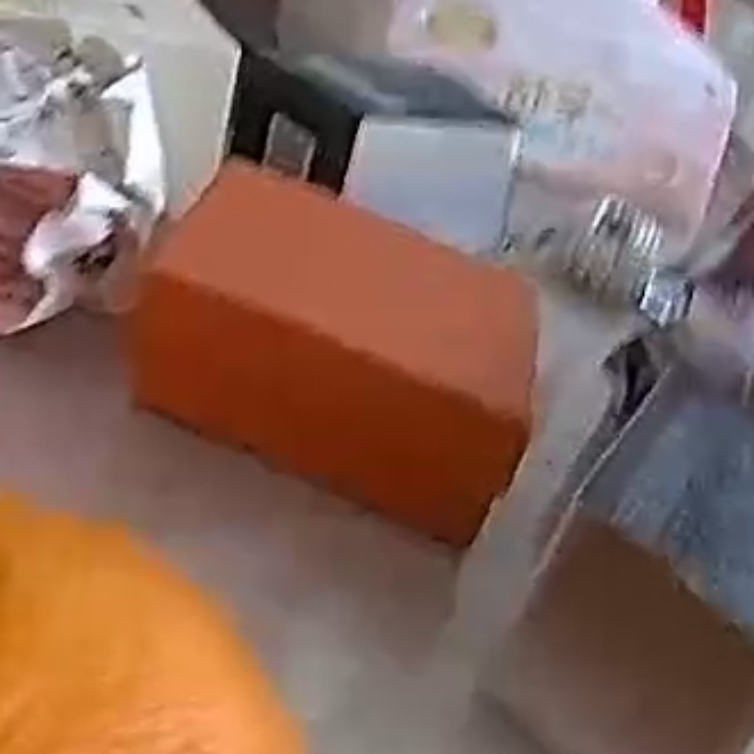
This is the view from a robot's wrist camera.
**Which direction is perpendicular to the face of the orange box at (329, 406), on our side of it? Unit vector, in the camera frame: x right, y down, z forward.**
(-0.12, 0.37, -0.92)

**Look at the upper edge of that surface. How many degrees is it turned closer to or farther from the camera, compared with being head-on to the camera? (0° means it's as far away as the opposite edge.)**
Closer to the camera by 23°.

